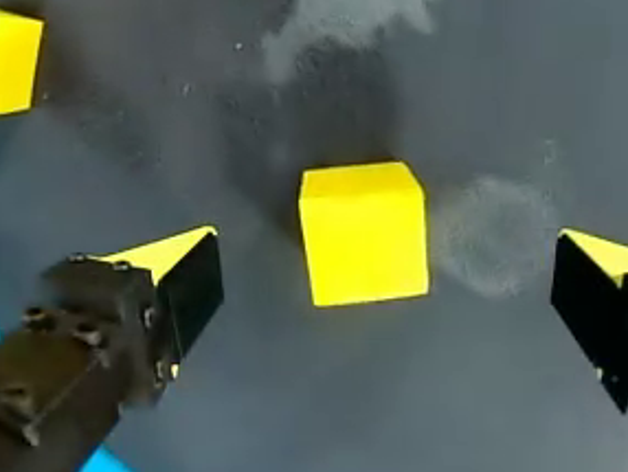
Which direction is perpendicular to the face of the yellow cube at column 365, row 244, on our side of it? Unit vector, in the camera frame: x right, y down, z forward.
[0.00, 0.36, -0.93]
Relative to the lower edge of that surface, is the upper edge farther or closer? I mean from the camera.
closer
